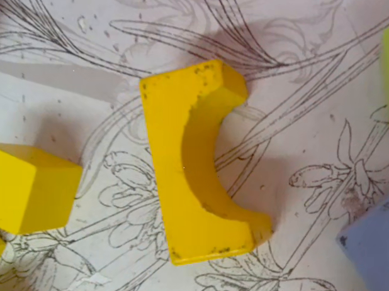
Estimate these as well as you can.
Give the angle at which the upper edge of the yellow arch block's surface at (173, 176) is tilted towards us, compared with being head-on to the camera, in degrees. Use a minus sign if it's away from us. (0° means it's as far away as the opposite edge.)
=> 0
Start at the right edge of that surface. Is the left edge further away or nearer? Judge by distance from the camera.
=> further away
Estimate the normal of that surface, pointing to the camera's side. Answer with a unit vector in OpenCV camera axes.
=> [-0.38, -0.07, -0.92]
